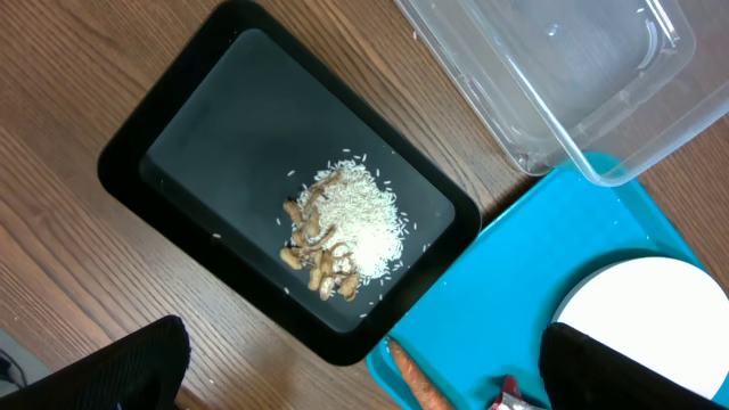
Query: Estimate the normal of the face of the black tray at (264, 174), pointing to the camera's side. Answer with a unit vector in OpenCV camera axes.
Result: (0.04, 0.16, -0.99)
